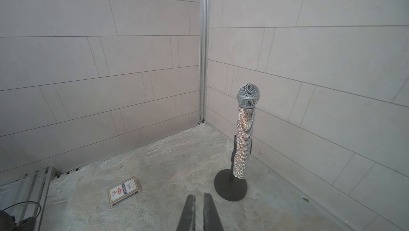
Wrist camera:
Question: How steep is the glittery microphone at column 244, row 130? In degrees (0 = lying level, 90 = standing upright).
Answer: 82°

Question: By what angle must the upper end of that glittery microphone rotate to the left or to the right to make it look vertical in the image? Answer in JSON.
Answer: {"turn": "left", "degrees": 7}

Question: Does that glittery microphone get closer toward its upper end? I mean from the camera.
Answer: Yep

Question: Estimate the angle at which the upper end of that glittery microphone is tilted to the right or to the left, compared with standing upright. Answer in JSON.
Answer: {"direction": "left", "degrees": 3}

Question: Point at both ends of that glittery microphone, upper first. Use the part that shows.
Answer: column 250, row 83 and column 239, row 178

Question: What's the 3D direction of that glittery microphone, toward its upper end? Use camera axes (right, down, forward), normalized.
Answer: (0.01, -0.94, -0.35)

